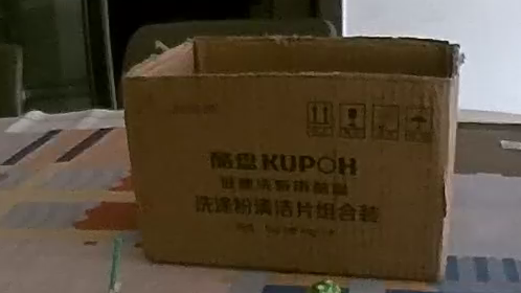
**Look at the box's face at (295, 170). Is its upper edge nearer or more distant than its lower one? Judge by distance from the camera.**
Nearer.

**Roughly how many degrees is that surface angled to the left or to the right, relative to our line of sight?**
15 degrees left.

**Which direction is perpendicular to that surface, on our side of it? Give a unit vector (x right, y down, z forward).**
[-0.28, 0.35, -0.89]

